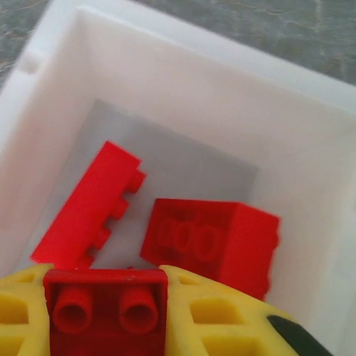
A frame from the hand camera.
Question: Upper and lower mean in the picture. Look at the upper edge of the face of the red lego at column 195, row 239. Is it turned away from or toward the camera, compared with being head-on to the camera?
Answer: Away.

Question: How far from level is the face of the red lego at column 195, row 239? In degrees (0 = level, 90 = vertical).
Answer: 71 deg.

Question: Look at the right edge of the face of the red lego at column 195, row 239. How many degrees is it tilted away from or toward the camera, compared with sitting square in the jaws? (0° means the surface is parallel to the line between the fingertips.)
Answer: Toward by 69 deg.

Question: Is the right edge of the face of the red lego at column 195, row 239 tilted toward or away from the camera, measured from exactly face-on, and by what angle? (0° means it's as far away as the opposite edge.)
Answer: Toward by 57 deg.

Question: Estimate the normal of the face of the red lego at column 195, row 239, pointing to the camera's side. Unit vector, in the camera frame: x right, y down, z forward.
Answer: [-0.85, -0.25, -0.46]

